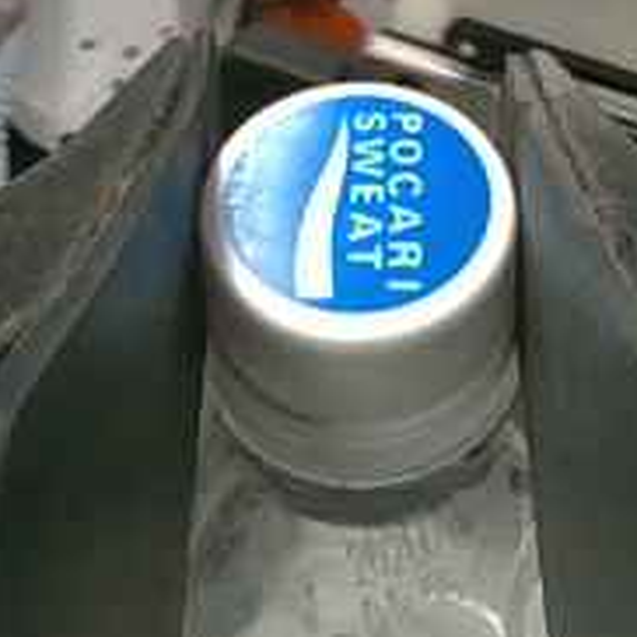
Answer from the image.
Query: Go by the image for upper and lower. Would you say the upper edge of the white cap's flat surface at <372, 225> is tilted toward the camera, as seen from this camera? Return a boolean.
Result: False
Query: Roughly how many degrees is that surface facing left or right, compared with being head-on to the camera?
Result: Right by 2°
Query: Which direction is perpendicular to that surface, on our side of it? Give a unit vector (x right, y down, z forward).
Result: x=0.01, y=-0.55, z=-0.84
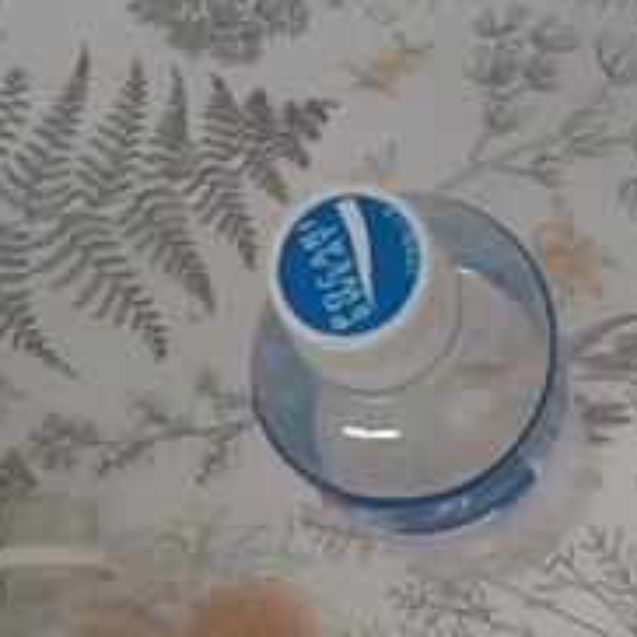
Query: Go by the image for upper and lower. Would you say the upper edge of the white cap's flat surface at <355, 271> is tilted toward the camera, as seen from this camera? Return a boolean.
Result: False
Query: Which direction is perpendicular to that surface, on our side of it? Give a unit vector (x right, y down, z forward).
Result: x=-0.23, y=-0.30, z=-0.93
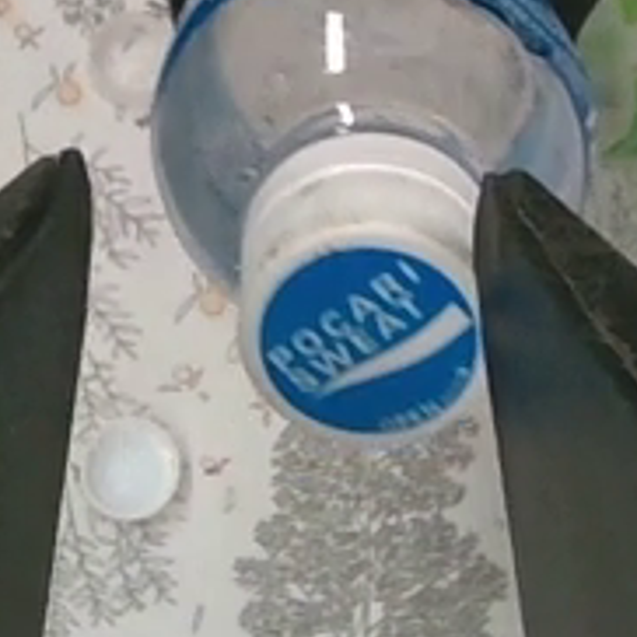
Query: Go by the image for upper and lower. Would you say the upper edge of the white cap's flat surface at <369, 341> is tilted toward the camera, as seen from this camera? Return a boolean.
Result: True
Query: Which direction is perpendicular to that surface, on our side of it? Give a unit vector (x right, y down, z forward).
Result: x=-0.02, y=0.50, z=-0.86
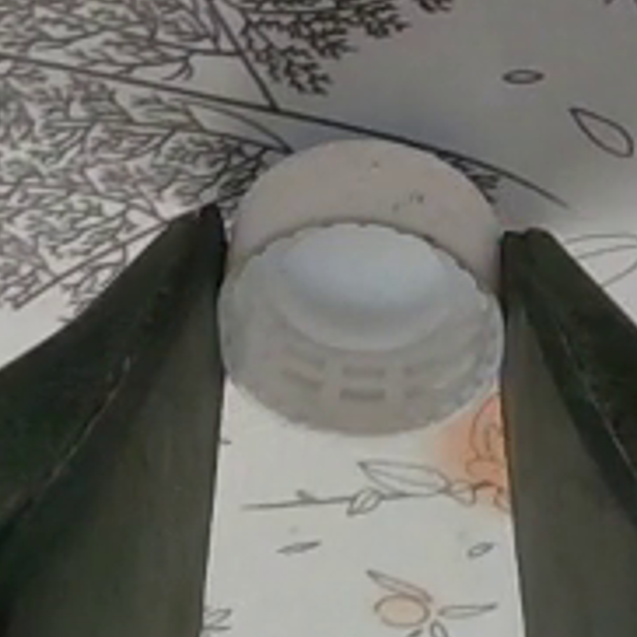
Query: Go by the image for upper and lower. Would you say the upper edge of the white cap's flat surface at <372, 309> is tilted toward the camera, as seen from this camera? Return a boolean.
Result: True
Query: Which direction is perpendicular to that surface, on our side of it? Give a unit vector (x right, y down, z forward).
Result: x=-0.03, y=0.34, z=-0.94
